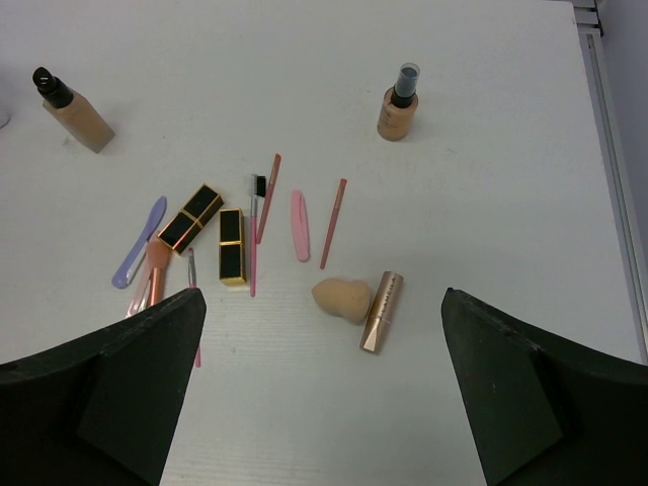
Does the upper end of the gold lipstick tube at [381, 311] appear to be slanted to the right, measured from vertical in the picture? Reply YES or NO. YES
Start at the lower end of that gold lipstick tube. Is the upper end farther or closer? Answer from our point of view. farther
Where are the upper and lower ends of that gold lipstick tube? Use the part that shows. [395, 272] and [367, 351]
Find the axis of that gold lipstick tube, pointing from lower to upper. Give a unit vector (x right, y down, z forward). (0.36, -0.89, 0.27)
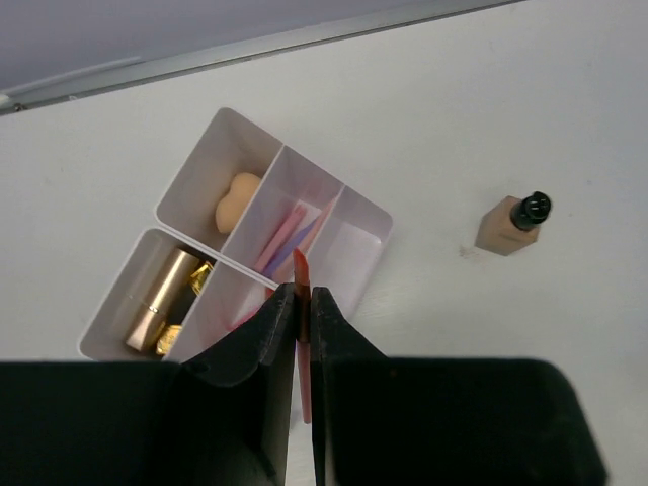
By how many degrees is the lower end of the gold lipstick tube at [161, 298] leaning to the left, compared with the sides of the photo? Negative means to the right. 27
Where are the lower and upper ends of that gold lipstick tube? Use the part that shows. [135, 349] and [185, 251]
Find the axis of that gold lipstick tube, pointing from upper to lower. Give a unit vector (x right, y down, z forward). (-0.42, 0.90, -0.16)
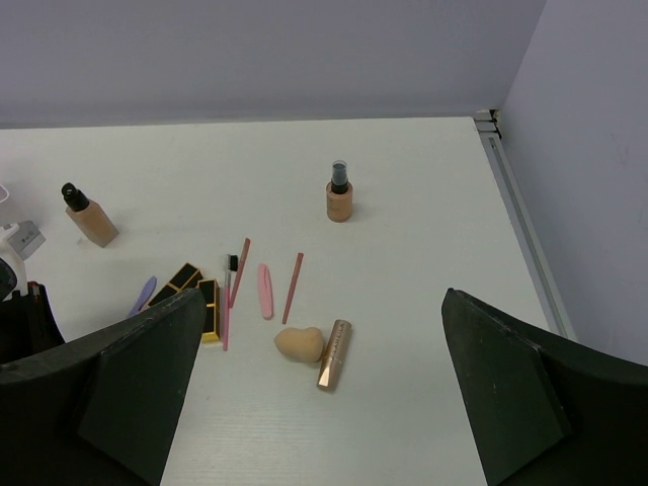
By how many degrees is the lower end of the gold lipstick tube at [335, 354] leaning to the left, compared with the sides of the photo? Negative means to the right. 17
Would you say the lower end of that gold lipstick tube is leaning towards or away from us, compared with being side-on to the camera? towards us
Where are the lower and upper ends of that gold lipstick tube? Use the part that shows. [324, 389] and [345, 320]
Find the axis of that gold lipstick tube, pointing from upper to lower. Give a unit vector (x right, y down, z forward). (-0.30, 0.79, -0.53)
